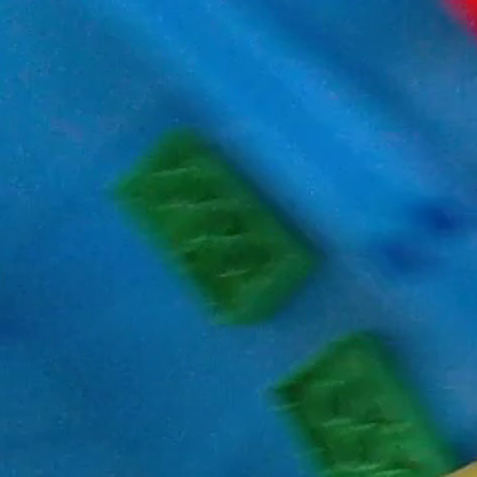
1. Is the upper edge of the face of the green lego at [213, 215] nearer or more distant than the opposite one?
More distant
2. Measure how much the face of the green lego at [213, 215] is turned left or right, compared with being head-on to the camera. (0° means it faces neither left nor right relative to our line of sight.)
28° left
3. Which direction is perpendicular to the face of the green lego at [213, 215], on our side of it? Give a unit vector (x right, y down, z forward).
(-0.44, -0.17, -0.88)
